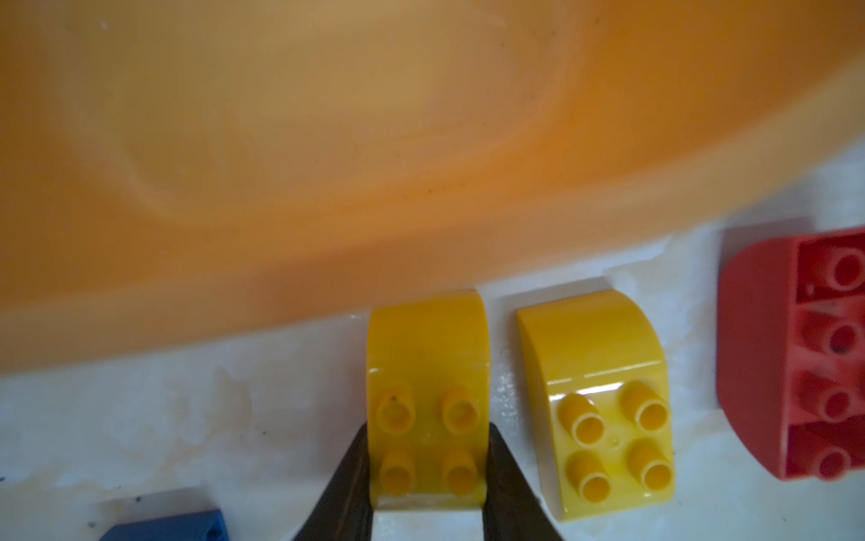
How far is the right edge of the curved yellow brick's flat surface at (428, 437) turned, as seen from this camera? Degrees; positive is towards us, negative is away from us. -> 0
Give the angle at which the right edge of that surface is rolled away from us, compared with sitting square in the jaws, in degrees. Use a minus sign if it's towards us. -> -1
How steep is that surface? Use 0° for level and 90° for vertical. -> 11°.
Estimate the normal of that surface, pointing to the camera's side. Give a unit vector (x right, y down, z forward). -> (0.01, 0.03, -1.00)
